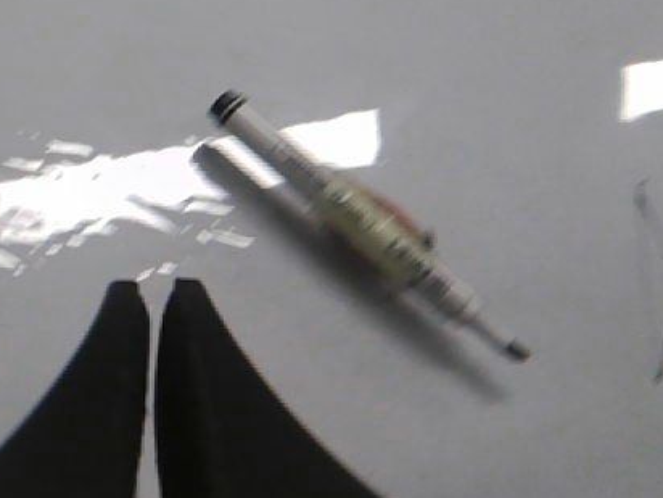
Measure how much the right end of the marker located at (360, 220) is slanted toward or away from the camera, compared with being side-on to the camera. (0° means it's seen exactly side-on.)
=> away by 1 deg
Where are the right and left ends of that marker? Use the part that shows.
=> (525, 360) and (217, 99)
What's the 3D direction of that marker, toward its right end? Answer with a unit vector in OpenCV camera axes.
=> [0.75, 0.66, 0.01]
